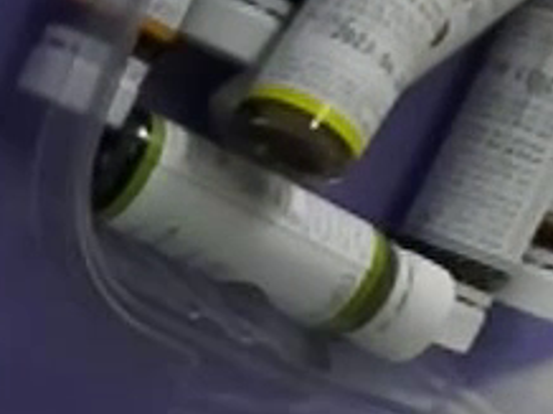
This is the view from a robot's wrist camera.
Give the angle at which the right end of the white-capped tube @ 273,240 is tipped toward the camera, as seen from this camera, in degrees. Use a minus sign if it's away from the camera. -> -27
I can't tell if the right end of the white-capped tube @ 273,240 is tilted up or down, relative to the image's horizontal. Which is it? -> down
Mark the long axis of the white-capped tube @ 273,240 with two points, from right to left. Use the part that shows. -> 458,333 and 99,152
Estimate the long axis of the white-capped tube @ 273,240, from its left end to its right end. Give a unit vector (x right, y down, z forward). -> (0.78, 0.43, 0.45)
